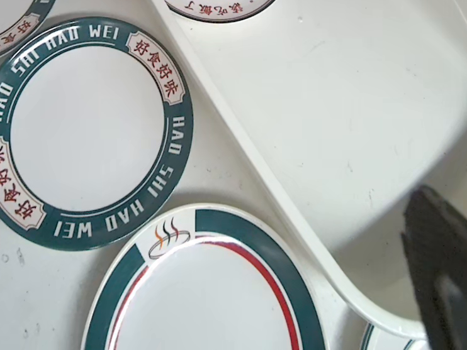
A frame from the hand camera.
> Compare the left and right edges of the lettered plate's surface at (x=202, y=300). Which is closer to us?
left
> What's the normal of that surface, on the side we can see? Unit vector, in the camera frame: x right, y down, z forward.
(0.24, -0.13, -0.96)
